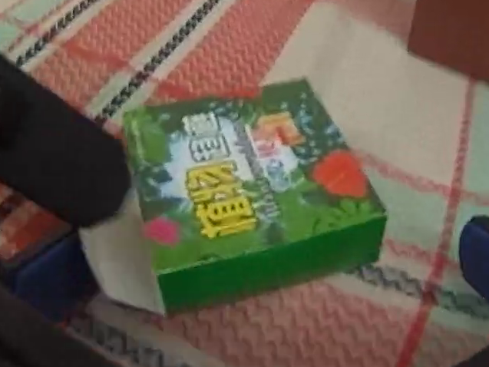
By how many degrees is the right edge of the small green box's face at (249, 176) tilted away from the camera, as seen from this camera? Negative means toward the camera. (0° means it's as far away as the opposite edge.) 1
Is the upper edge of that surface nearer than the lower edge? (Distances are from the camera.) no
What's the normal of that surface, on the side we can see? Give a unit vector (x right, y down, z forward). x=0.00, y=-0.64, z=-0.77
